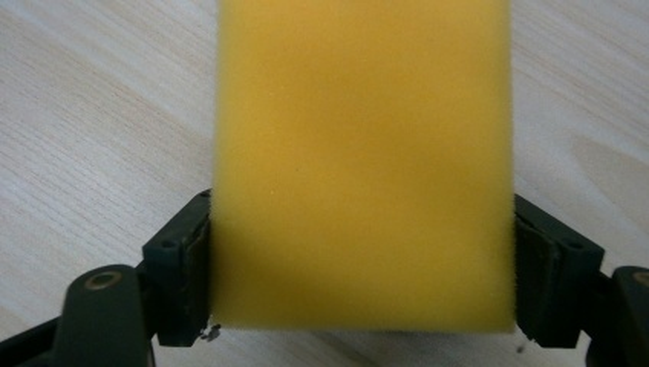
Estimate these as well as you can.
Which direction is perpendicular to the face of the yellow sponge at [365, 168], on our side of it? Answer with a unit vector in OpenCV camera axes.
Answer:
x=0.00, y=-0.04, z=-1.00
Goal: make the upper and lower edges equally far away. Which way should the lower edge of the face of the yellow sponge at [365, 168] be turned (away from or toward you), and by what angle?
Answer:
turn it 5 degrees away from me
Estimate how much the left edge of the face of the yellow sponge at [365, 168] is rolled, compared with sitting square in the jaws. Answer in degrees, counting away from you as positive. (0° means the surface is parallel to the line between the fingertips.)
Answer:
1
